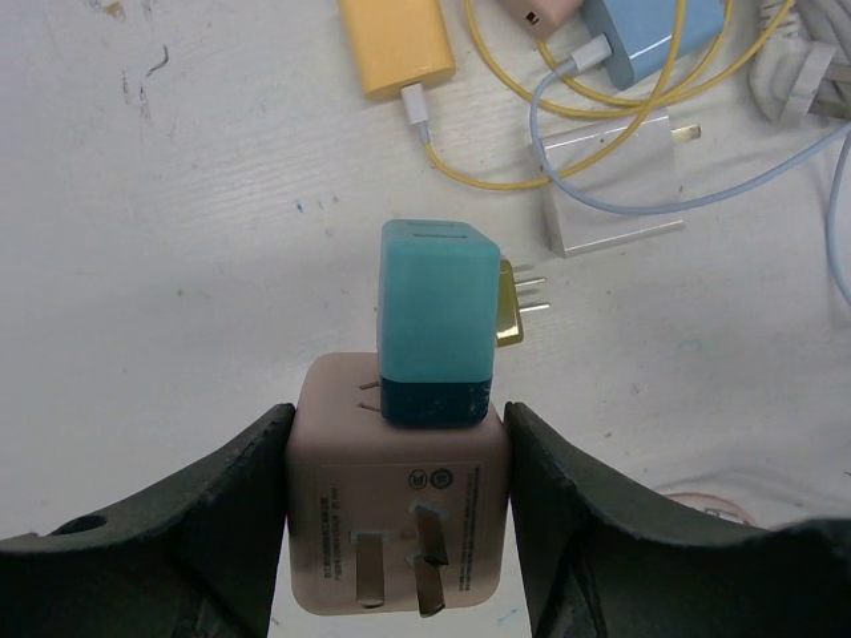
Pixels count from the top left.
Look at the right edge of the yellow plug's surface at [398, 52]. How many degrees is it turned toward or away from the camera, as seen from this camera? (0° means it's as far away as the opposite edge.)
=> toward by 5 deg
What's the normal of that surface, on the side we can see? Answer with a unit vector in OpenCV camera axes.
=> (-0.03, 0.24, -0.97)
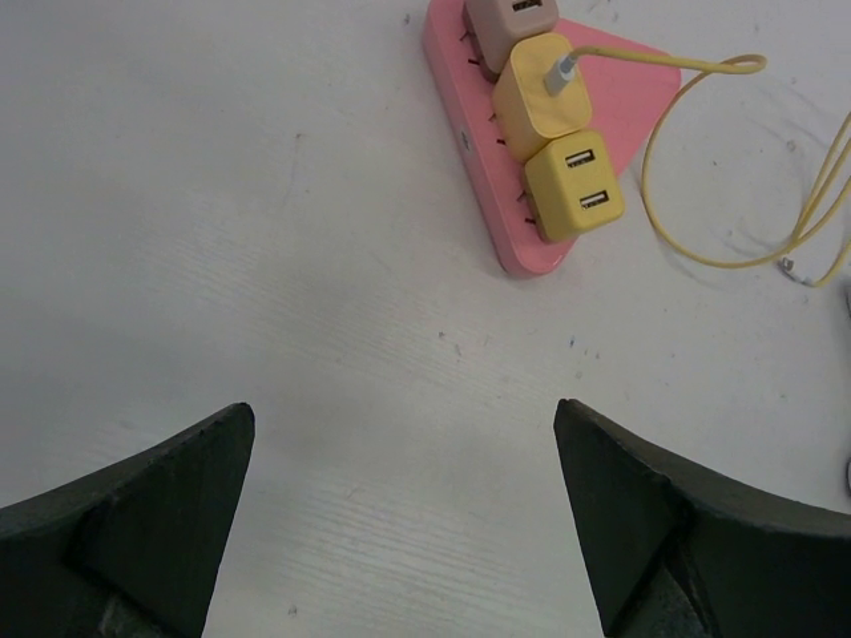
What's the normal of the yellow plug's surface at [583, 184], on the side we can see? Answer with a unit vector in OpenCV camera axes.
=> (0.05, 0.03, -1.00)
